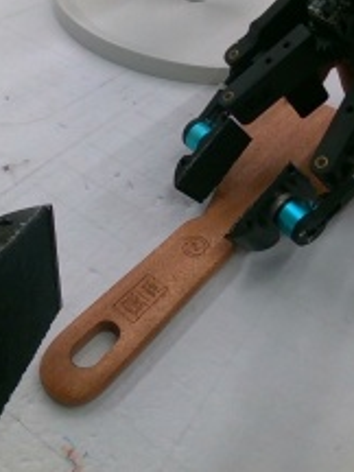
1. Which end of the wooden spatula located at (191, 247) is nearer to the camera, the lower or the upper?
Lower.
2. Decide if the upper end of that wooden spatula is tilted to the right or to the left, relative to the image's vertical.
Right.
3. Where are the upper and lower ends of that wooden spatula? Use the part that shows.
(316, 97) and (59, 404)
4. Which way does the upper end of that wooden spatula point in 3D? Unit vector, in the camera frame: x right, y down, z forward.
x=0.54, y=-0.61, z=0.58
